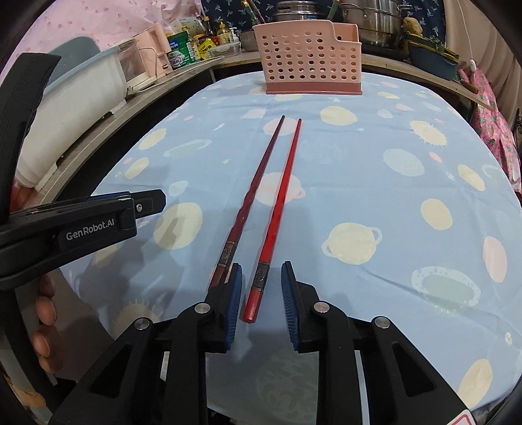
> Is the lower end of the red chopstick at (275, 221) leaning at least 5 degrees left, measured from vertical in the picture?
Yes
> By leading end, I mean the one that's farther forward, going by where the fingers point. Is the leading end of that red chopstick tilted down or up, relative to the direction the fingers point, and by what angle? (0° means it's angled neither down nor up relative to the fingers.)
41 degrees up
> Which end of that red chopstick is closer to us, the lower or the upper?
Lower
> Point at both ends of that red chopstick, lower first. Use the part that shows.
(248, 322) and (300, 118)
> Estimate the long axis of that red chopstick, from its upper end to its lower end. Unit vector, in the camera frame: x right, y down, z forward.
(-0.25, 0.78, -0.58)
